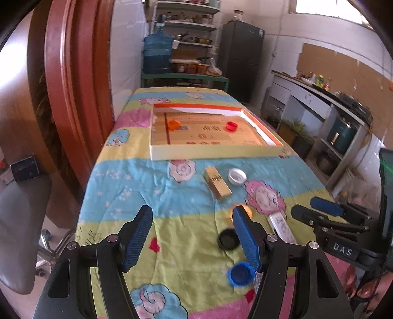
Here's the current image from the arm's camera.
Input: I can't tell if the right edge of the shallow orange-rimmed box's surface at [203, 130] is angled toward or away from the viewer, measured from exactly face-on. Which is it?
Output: away from the viewer
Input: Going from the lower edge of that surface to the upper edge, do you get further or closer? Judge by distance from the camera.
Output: further
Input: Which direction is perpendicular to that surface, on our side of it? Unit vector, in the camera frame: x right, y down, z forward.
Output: x=0.13, y=-0.77, z=-0.63
